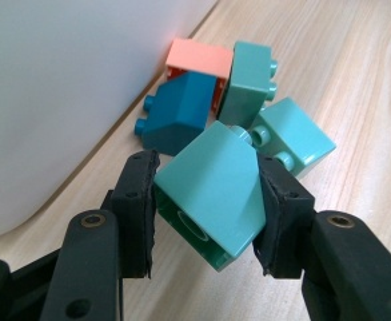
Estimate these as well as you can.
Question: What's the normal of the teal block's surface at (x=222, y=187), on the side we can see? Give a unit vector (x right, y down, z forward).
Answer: (0.08, -0.47, -0.88)

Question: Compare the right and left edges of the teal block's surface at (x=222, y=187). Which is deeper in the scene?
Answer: Right

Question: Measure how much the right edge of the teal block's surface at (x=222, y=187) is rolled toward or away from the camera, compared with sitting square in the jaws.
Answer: 1° away

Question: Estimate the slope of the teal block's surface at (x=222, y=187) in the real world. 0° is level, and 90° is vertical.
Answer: 3°

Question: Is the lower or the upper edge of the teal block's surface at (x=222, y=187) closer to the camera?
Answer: Lower

